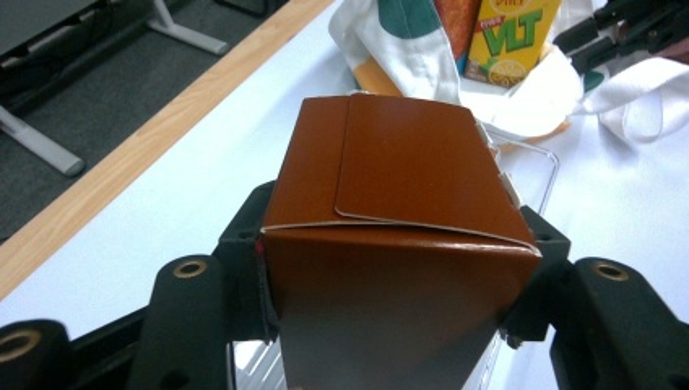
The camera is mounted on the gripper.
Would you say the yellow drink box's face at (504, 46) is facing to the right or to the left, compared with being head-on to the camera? Left.
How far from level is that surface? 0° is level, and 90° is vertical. 88°.
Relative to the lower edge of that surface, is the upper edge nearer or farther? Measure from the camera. Nearer.
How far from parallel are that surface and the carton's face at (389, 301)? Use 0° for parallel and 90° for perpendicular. 31°.
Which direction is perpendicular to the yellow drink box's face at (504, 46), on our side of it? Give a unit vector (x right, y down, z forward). x=-0.45, y=0.74, z=-0.50
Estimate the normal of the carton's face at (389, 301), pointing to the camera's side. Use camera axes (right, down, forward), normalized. x=-0.05, y=0.58, z=-0.81
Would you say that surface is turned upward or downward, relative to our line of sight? Down.
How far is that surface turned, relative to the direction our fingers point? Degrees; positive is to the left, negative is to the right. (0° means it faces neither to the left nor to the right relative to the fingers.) 3
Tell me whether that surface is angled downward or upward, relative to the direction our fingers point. Down.
